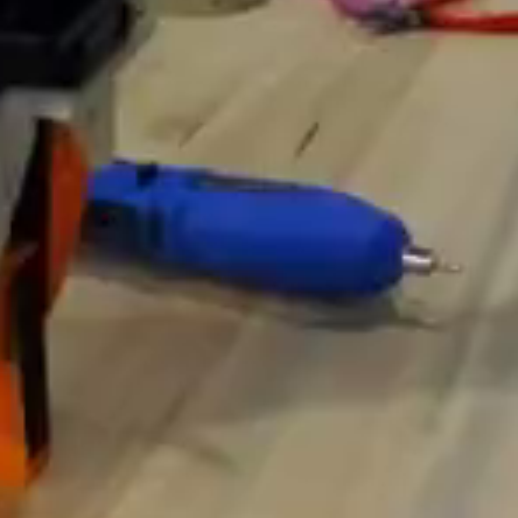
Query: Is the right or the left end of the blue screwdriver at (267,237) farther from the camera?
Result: Left
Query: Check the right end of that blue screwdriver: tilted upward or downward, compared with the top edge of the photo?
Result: Down
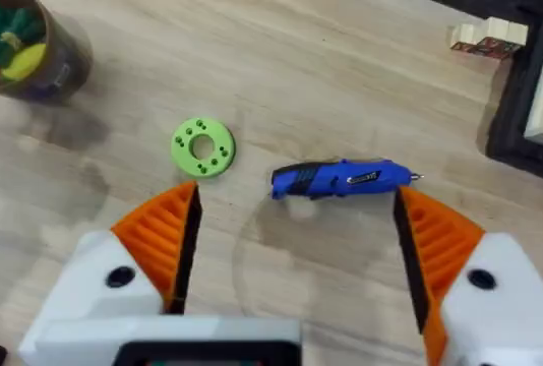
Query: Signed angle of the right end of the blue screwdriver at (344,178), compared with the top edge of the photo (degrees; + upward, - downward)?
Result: 3
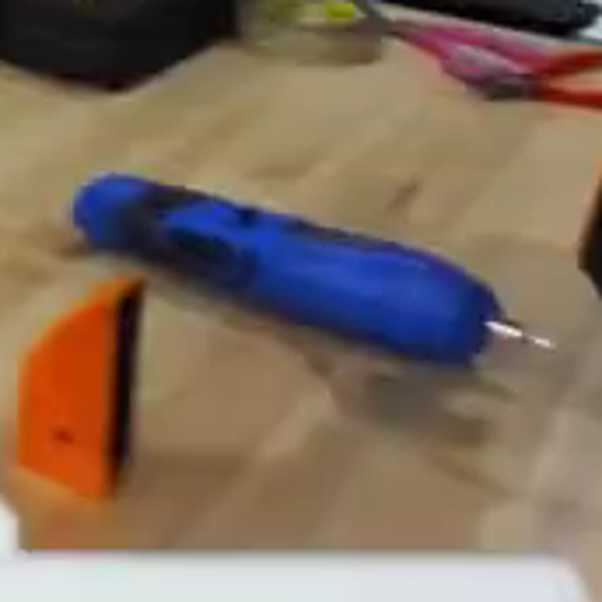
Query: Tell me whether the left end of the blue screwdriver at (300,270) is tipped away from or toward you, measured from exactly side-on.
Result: Away
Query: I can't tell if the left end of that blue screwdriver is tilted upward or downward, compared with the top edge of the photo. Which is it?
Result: Up
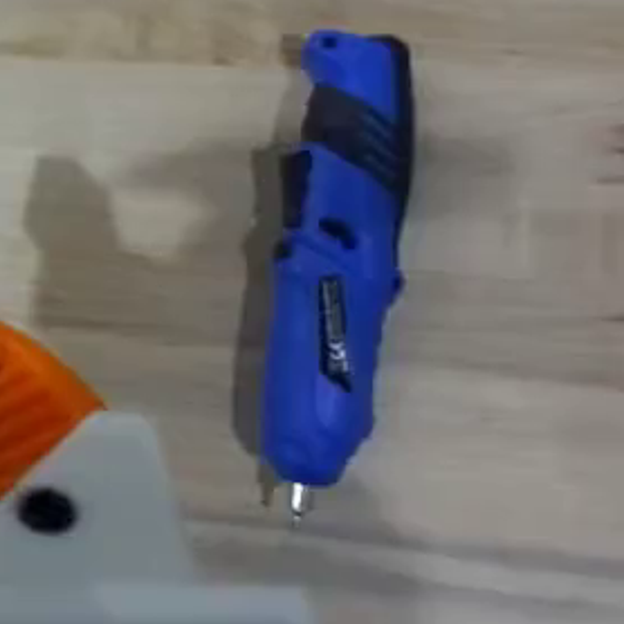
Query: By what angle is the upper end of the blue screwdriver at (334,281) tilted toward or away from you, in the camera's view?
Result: 3 degrees away
